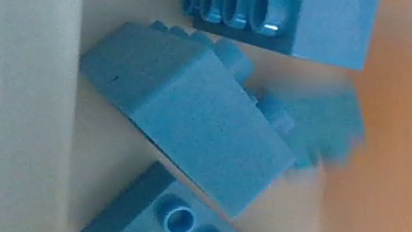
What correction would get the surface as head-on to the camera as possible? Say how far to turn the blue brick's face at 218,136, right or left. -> Turn it 22° left
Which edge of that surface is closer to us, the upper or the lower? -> Upper
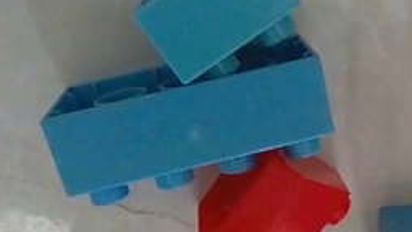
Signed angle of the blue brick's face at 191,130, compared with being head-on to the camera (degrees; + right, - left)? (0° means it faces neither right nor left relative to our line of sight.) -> -1
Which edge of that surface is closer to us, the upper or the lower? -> Upper
